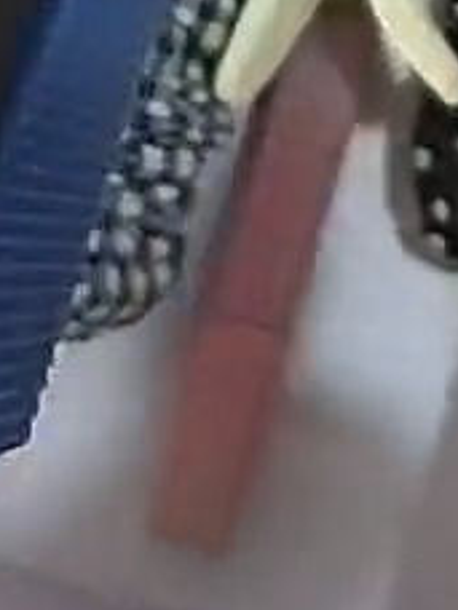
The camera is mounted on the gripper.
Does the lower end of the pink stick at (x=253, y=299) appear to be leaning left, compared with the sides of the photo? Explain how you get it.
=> Ends: lower (x=183, y=549); upper (x=324, y=46)
Result: Yes.
